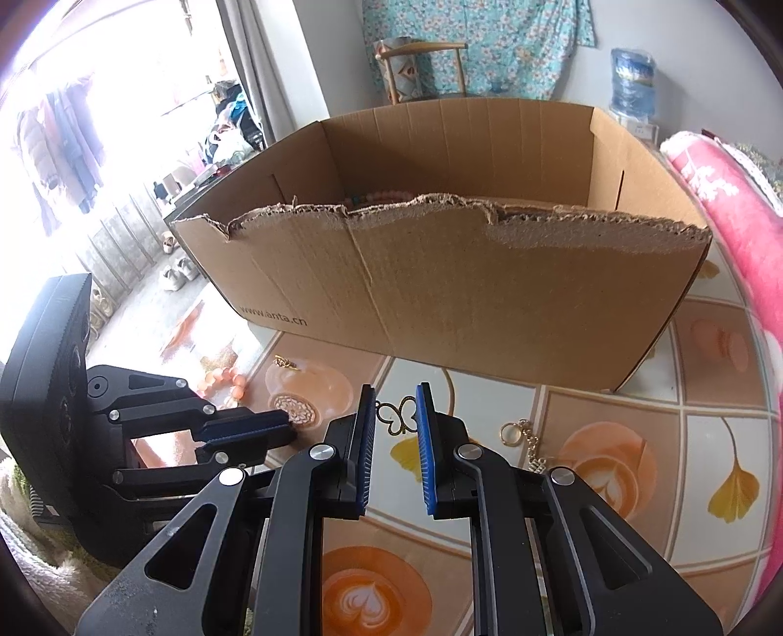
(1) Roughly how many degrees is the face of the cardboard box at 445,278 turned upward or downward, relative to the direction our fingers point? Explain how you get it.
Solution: Normal (right, down, forward): (-0.35, 0.77, -0.53)
Fingers: (0.03, -0.24, 0.97)
Result: 41° downward.
